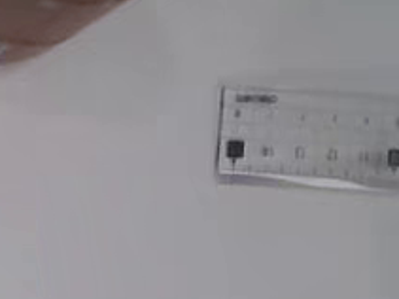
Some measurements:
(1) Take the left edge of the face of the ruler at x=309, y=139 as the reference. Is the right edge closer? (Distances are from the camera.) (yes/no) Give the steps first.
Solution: Normal (right, down, forward): x=0.52, y=-0.12, z=-0.84
Result: No
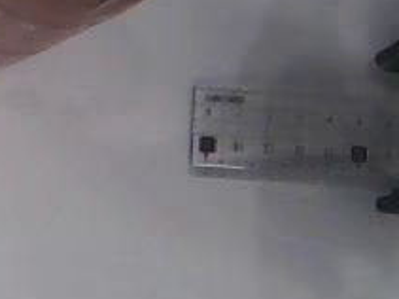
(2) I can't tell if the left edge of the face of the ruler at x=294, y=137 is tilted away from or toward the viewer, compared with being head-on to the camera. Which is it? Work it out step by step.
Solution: Normal (right, down, forward): x=0.53, y=-0.08, z=-0.85
Result: Toward the viewer
